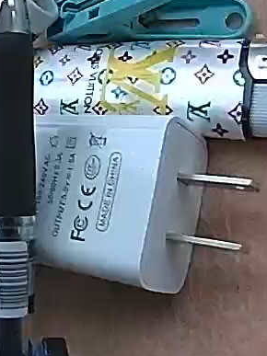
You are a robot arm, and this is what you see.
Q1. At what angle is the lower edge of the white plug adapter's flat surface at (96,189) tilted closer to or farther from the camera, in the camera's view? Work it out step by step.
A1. Normal (right, down, forward): (-0.46, -0.23, -0.86)
Result: 14° closer to the camera

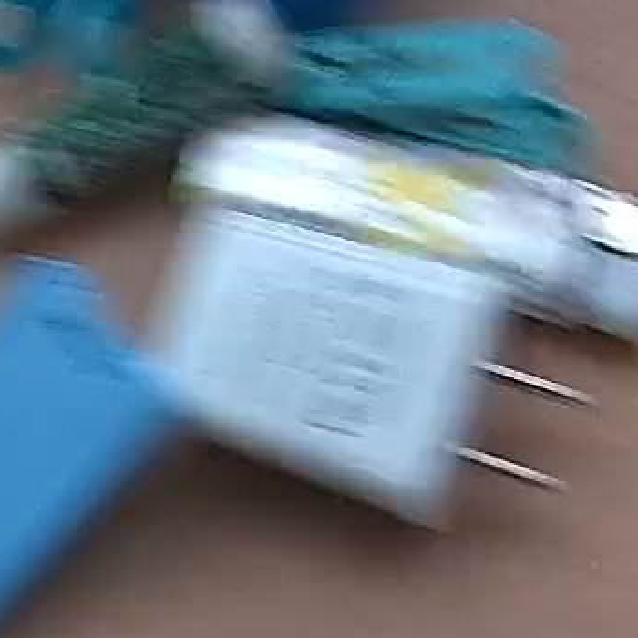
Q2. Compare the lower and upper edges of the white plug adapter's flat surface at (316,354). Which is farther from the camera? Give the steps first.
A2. Normal (right, down, forward): (-0.22, -0.32, -0.92)
Result: the upper edge

